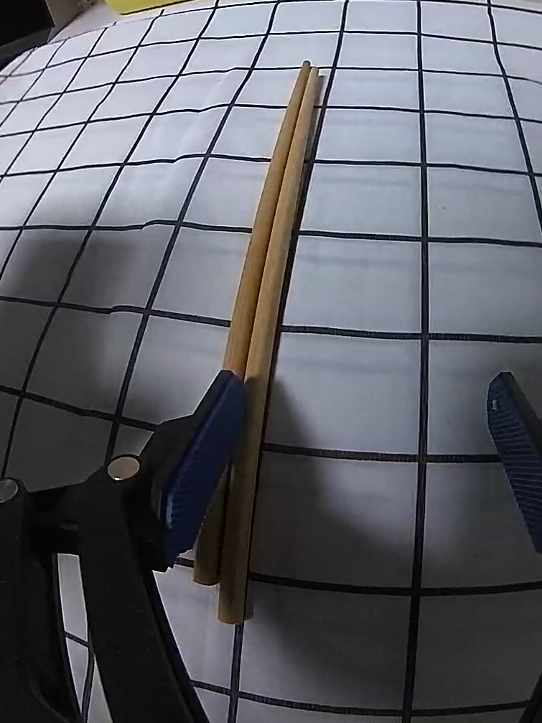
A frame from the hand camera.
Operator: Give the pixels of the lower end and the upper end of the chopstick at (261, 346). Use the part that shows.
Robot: (233, 624) and (317, 69)
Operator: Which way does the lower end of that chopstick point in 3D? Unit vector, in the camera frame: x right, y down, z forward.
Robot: (-0.14, 0.93, -0.35)
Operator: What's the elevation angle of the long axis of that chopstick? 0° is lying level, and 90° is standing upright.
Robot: 0°
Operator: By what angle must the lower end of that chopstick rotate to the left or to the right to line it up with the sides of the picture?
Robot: turn it 9° right
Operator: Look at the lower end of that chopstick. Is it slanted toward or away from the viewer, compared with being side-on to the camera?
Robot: toward
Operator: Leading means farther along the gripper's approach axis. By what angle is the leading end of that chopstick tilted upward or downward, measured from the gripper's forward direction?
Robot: 43° up
